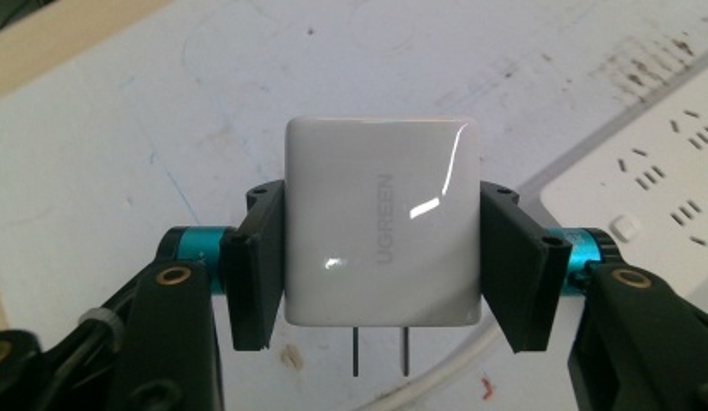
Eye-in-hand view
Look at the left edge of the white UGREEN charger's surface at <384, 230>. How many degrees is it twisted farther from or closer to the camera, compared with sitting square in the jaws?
Farther from the camera by 1°
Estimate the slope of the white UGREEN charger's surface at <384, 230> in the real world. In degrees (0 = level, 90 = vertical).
13°
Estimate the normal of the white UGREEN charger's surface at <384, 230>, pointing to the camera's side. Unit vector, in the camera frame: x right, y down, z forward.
[0.02, -0.06, -1.00]
